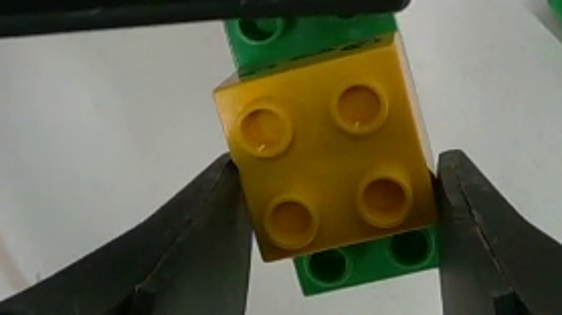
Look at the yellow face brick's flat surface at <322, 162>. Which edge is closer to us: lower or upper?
upper
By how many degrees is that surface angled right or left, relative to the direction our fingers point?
2° left
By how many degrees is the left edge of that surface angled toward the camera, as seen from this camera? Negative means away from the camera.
-6
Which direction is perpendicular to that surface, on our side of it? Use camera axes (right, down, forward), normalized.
[-0.14, 0.28, -0.95]
